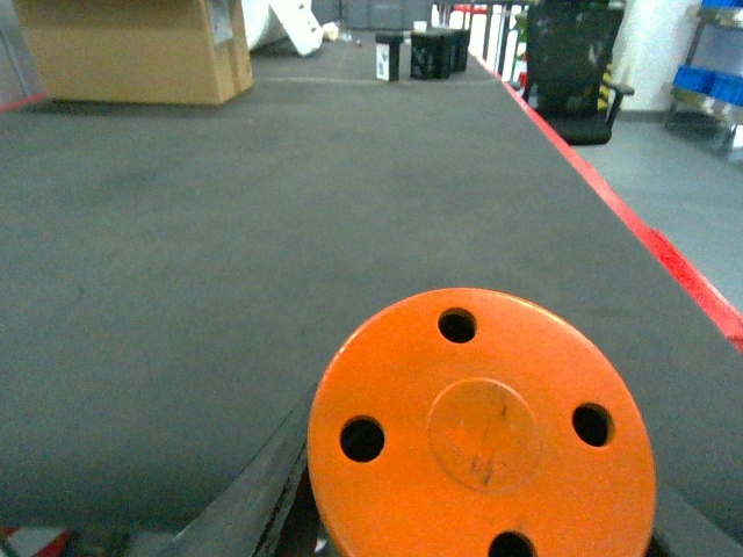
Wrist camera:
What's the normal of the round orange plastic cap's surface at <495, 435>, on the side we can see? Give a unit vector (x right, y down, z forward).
[-0.02, -0.31, -0.95]

